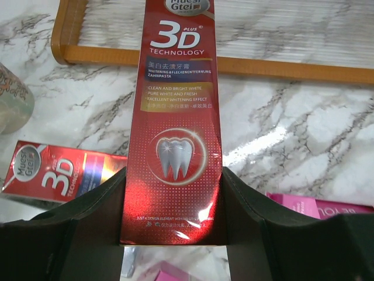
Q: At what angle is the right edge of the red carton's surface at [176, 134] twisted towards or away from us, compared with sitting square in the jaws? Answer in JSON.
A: {"direction": "away", "degrees": 5}
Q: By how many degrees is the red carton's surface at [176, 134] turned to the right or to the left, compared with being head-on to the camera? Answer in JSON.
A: {"direction": "right", "degrees": 2}
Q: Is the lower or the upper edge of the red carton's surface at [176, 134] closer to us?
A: lower
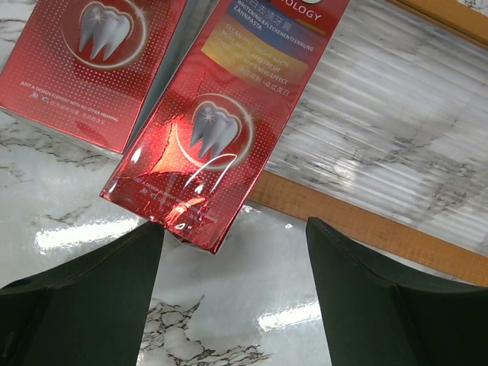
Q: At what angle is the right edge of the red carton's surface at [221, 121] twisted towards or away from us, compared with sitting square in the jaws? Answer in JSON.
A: {"direction": "away", "degrees": 11}
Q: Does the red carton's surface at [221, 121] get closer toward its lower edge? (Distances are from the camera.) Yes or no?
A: yes
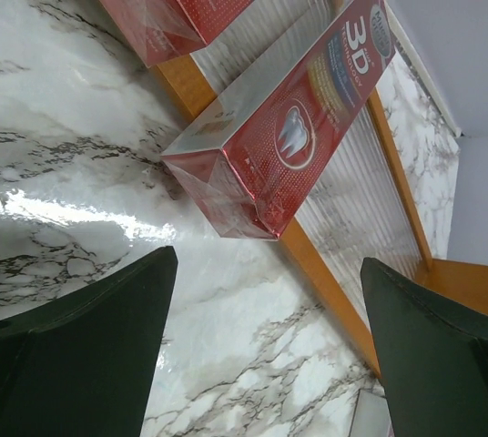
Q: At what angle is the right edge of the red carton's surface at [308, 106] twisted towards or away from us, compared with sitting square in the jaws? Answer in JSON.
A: {"direction": "away", "degrees": 52}
